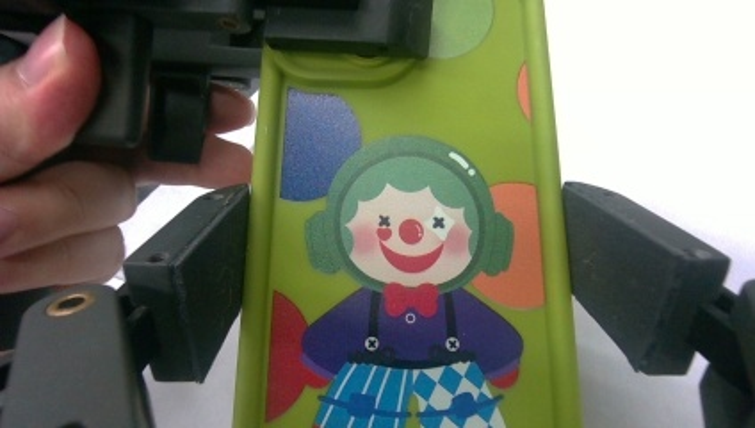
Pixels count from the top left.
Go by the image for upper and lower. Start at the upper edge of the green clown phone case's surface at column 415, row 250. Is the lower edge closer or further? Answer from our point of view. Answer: closer
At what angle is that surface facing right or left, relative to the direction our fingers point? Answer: left by 1°
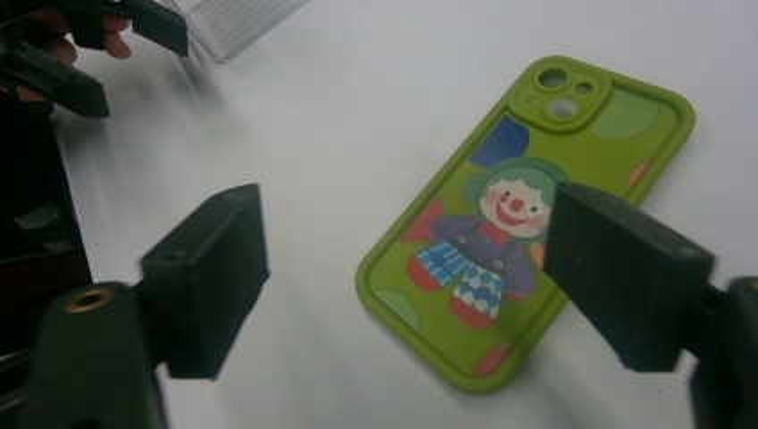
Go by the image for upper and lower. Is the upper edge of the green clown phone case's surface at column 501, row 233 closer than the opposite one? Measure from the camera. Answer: no
